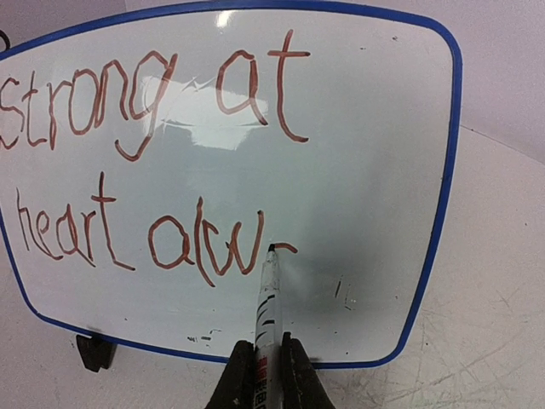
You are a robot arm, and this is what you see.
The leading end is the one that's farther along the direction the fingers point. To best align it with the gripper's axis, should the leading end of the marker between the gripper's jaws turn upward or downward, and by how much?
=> Turn it up by 6 deg.
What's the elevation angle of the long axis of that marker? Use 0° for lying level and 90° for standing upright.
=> 30 deg.
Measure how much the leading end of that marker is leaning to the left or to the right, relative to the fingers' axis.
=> Right by 1 deg.
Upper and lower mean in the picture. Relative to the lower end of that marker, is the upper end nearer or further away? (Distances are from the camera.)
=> Further away.
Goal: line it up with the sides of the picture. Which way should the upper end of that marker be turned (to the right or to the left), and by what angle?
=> Turn it left by 1 deg.
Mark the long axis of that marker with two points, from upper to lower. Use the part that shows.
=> (270, 244) and (266, 408)
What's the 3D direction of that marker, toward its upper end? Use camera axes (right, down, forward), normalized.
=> (0.00, -0.34, 0.94)
